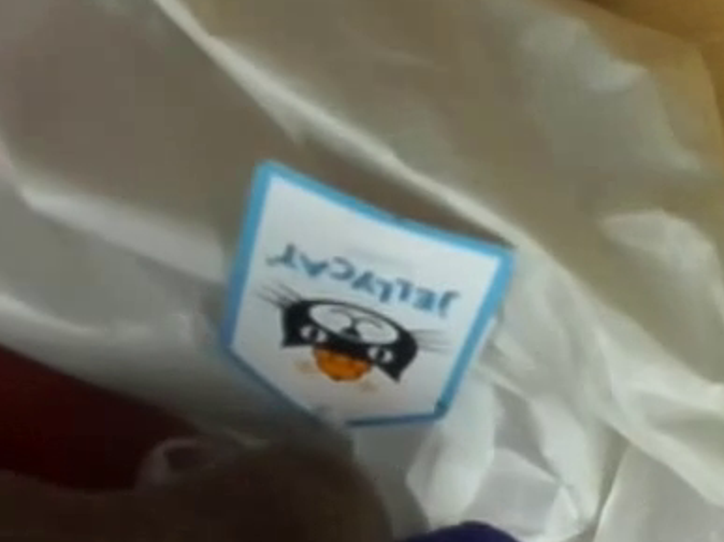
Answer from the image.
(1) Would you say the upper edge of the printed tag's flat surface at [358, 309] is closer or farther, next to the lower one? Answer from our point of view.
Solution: Closer.
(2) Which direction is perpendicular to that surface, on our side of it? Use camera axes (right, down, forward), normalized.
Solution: [-0.23, 0.73, -0.64]
